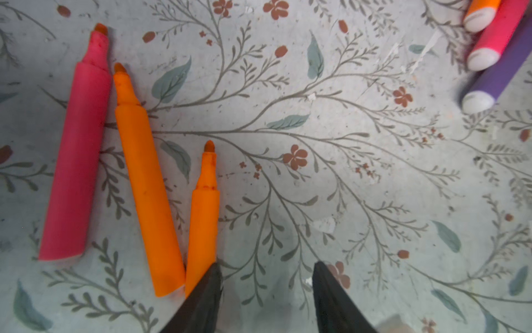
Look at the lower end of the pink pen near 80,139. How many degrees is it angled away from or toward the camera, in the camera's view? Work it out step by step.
Ends: lower 58,259; upper 101,24
Axis, upper to lower (right, down, forward): x=-0.09, y=0.99, z=-0.10
Result: 7 degrees toward
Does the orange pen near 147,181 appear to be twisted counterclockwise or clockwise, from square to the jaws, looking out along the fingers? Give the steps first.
Ends: upper 119,63; lower 172,291
Axis, lower to upper (right, down, forward): x=-0.27, y=-0.96, z=0.05
Fingers: x=-0.01, y=-0.45, z=0.89
Result: Counterclockwise
